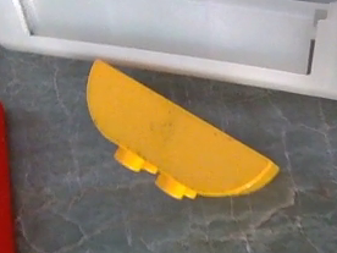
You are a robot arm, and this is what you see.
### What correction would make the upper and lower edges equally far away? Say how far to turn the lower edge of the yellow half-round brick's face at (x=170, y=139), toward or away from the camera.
turn it 7° away from the camera

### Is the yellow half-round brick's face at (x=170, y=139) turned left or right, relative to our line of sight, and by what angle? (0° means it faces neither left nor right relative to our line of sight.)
17° left

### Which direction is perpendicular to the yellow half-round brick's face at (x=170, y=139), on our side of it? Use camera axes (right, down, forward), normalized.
(-0.29, -0.14, -0.95)

